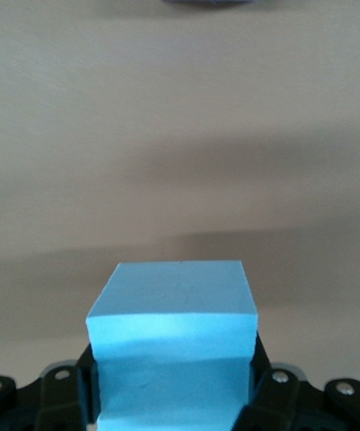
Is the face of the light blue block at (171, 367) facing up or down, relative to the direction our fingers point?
down
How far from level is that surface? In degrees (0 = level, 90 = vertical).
6 degrees
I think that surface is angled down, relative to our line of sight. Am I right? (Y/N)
Y
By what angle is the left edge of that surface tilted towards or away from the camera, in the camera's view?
5 degrees away from the camera
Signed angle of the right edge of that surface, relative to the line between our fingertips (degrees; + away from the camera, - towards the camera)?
0
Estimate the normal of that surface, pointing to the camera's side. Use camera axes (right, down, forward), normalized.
(-0.06, 0.27, -0.96)
